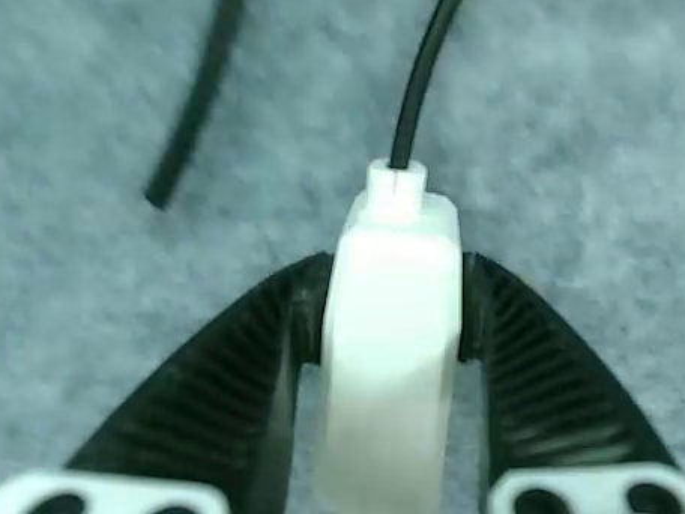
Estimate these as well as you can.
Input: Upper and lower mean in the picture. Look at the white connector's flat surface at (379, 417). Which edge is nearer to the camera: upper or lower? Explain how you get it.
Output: Normal (right, down, forward): [-0.15, 0.28, -0.95]
Result: The upper edge
